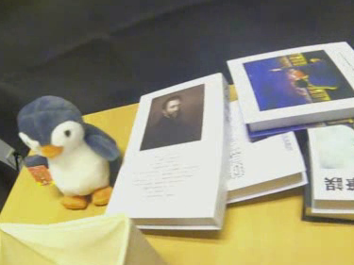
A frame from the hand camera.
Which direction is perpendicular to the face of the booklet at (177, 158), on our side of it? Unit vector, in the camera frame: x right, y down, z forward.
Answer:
(-0.47, -0.64, -0.61)
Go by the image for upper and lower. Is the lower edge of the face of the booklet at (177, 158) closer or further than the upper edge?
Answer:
closer
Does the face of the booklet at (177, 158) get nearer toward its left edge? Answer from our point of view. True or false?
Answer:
false
